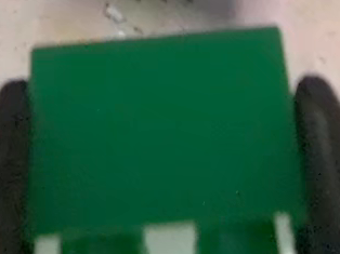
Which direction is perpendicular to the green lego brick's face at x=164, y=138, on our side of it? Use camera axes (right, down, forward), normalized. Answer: x=0.00, y=-0.14, z=-0.99
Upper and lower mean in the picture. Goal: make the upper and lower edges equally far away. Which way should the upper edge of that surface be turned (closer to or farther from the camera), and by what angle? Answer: Turn it 8 degrees closer to the camera.
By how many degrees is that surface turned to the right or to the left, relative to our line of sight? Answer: 1 degree to the left.
